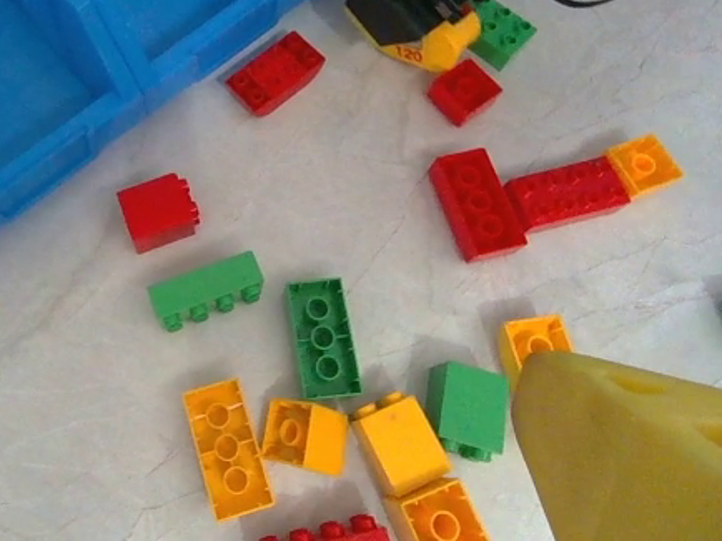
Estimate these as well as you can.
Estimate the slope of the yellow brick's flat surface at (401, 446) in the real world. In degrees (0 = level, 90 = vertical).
1 deg
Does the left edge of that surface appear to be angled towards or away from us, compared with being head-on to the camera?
towards us
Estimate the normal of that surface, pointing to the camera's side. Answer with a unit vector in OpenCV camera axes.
[0.19, -0.26, -0.95]
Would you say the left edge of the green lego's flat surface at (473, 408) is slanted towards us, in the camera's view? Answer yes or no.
yes
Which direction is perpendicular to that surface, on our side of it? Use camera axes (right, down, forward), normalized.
[0.22, -0.20, -0.96]
